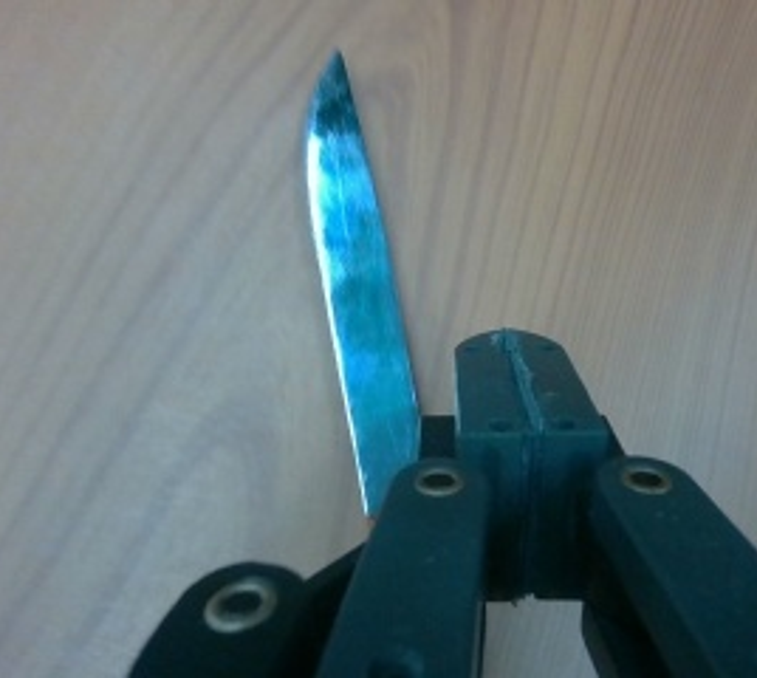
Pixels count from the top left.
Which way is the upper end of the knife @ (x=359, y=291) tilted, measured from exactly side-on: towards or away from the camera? away
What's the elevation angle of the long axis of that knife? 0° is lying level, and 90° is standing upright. 0°
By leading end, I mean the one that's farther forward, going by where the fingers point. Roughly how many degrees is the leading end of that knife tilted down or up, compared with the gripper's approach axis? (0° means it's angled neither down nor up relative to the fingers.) up by 52°
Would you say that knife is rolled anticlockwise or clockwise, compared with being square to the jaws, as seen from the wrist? anticlockwise
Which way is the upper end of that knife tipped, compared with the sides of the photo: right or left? left
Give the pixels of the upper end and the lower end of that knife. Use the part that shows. (x=319, y=56) and (x=397, y=511)
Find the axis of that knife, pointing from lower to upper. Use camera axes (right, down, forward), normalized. x=-0.16, y=-0.92, z=0.35
